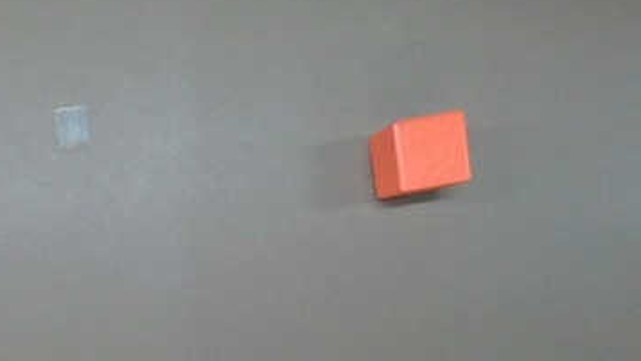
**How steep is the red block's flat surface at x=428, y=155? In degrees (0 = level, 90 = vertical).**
1°

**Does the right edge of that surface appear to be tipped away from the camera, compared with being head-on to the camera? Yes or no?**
yes

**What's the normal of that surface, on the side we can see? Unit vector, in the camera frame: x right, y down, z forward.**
(0.27, -0.10, -0.96)

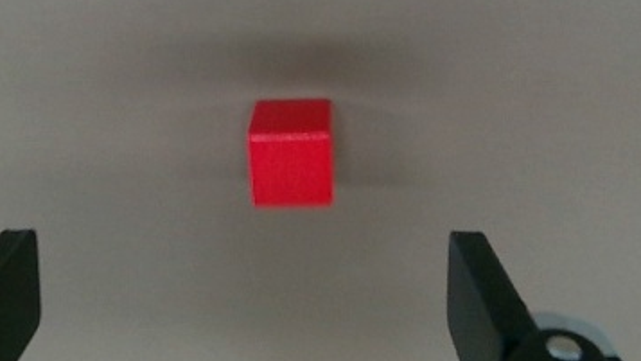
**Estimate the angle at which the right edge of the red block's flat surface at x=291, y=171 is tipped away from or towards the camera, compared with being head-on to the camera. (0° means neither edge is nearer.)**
3° towards the camera

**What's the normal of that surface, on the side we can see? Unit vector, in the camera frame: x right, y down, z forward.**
(0.00, 0.54, -0.84)

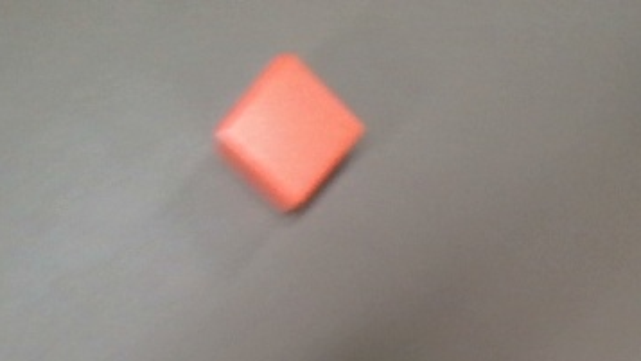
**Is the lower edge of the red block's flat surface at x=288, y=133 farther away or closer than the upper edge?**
closer

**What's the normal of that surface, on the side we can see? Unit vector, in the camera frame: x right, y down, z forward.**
(0.17, -0.13, -0.98)

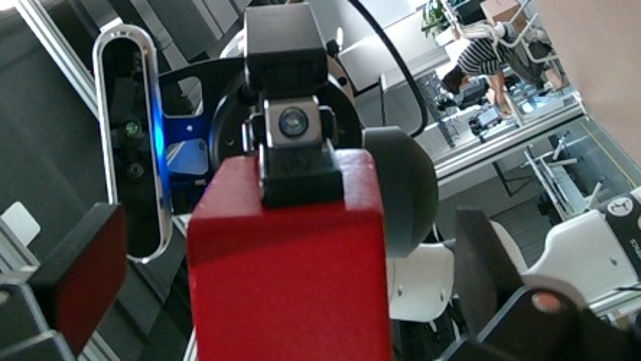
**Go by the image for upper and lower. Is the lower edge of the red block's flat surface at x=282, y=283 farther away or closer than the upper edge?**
farther away

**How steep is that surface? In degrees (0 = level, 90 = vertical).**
83°

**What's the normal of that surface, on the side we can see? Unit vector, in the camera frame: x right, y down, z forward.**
(-0.04, 0.33, -0.94)

